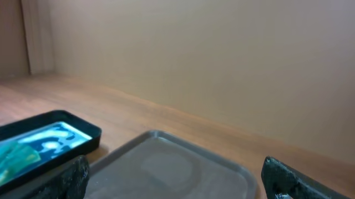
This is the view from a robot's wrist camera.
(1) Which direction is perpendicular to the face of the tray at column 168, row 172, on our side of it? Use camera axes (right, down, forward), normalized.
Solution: [0.14, -0.92, -0.36]
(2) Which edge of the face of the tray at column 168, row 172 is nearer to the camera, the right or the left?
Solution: Left.
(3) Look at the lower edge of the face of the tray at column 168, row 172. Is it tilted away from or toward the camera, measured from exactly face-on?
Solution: Toward.
